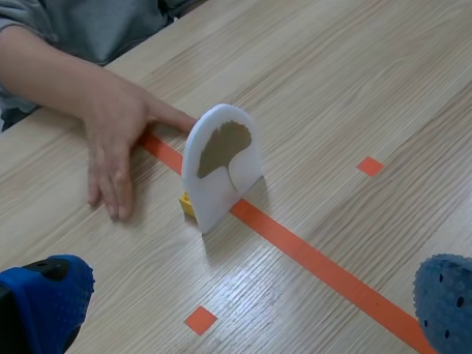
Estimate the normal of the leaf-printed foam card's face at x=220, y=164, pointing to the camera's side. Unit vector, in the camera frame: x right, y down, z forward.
(0.73, 0.38, -0.56)
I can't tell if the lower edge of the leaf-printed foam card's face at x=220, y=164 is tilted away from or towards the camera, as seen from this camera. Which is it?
away
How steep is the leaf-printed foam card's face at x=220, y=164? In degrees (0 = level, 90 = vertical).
86 deg
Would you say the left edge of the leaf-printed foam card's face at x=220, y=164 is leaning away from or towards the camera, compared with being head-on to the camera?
towards
